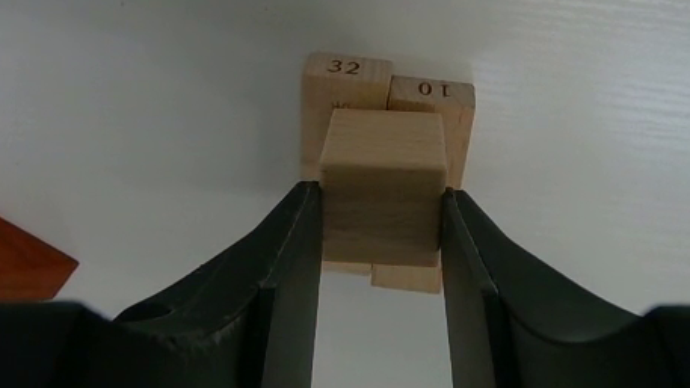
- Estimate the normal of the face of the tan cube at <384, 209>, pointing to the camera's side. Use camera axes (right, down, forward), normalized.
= x=-0.08, y=0.53, z=-0.84
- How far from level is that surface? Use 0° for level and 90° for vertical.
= 7 degrees.
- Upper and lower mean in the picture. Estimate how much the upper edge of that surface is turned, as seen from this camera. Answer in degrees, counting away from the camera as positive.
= -34
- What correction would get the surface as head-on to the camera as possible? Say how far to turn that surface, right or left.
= Turn it right by 2 degrees.
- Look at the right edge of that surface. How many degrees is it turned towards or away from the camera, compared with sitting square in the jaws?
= Towards by 1 degree.
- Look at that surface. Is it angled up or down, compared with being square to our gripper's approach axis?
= Up.
